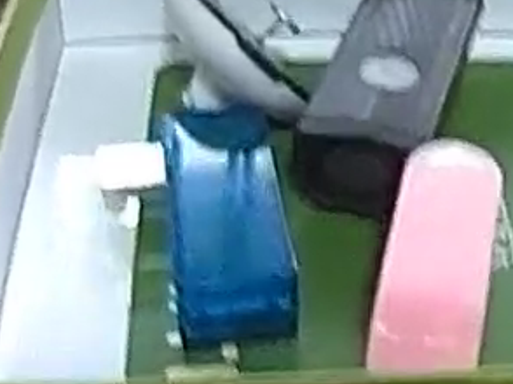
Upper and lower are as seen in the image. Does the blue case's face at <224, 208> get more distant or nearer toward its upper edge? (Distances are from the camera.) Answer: More distant.
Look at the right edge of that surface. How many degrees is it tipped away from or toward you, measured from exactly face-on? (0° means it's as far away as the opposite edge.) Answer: Toward me by 5 deg.
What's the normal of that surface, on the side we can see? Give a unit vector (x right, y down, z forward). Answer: [-0.04, -0.75, -0.66]
